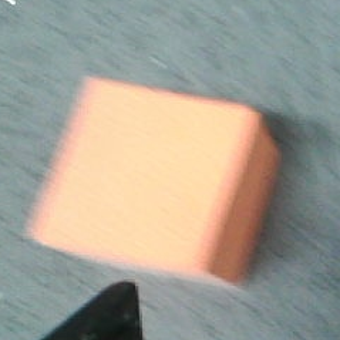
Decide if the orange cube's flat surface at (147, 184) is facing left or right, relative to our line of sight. left
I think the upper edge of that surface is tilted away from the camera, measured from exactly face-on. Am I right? yes
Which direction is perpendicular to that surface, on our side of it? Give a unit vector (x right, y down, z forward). (-0.24, -0.28, -0.93)
